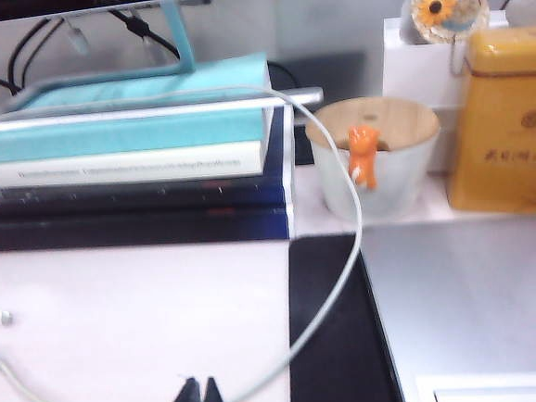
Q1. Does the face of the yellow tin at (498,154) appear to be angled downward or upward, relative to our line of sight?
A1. Down.

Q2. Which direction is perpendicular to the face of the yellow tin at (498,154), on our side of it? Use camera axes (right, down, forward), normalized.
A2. (-0.26, 0.51, -0.82)

